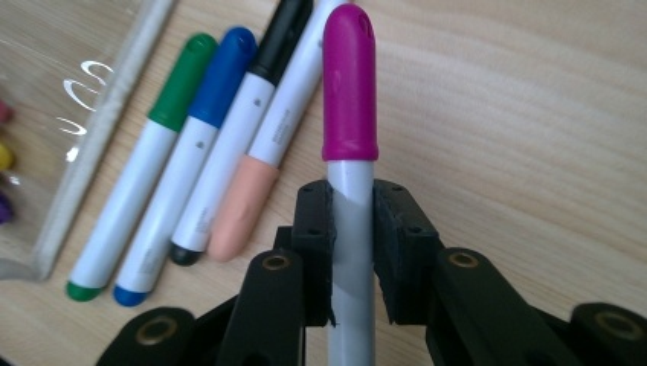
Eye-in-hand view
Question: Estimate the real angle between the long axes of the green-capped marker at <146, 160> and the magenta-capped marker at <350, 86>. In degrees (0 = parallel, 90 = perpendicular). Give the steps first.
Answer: Ends: lower <80, 301>; upper <206, 34>
Axis, upper to lower (right, down, forward): x=-0.43, y=0.90, z=0.00
Other ends: upper <346, 5>; lower <354, 160>
Other axis, lower to upper: x=-0.05, y=-1.00, z=-0.03
Result: 28°

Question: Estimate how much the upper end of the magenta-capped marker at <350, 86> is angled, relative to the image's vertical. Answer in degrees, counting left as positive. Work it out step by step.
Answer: Ends: upper <346, 5>; lower <354, 160>
Result: 3

